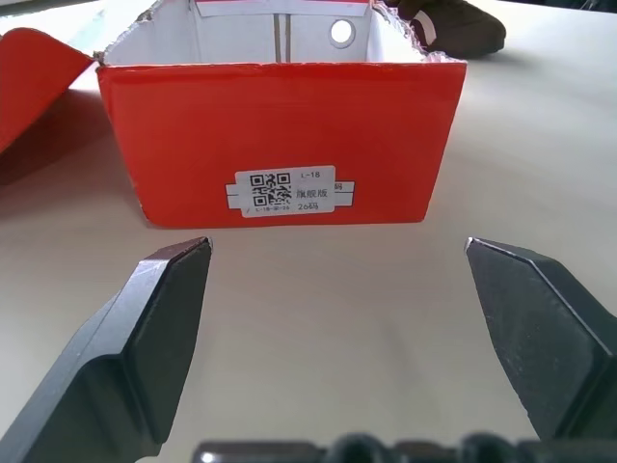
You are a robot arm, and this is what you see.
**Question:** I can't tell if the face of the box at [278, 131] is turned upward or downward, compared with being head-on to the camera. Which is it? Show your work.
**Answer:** Normal (right, down, forward): x=0.05, y=0.69, z=-0.72
Result: down

